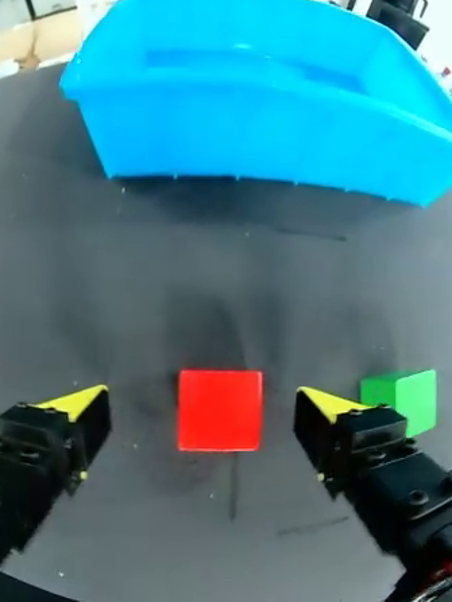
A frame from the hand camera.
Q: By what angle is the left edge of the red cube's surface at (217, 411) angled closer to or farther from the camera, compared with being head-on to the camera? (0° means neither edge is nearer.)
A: closer by 5°
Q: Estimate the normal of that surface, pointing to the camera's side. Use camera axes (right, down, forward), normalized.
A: (0.11, -0.21, -0.97)
